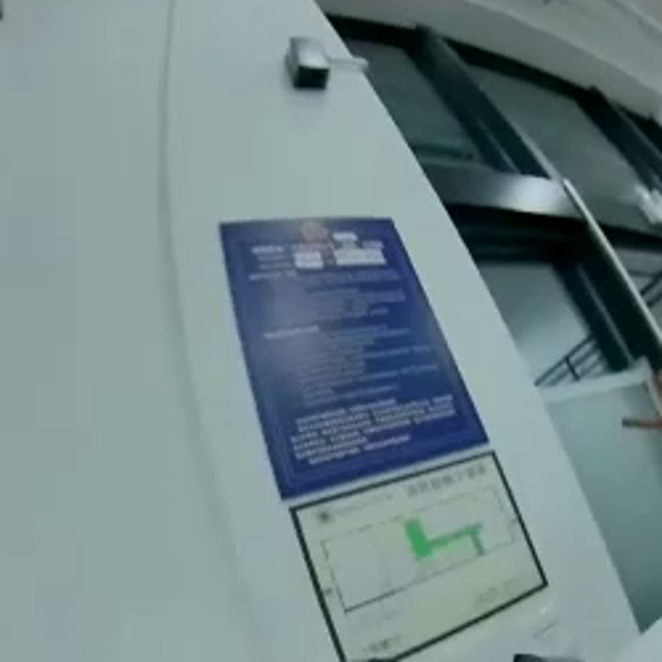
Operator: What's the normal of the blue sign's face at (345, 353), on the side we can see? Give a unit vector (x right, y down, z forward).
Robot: x=0.13, y=-0.59, z=-0.80
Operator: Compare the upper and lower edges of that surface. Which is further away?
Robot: upper
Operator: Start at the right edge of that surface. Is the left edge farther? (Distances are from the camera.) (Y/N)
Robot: N
